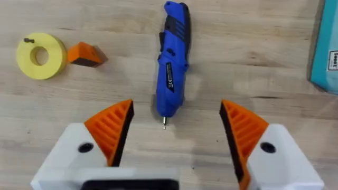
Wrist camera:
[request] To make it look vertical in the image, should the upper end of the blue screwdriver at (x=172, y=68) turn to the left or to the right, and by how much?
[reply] Turn it 7 degrees to the left.
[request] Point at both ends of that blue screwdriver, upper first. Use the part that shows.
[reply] (x=180, y=2) and (x=164, y=129)
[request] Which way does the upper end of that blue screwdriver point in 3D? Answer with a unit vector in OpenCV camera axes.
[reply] [0.12, -0.99, -0.03]
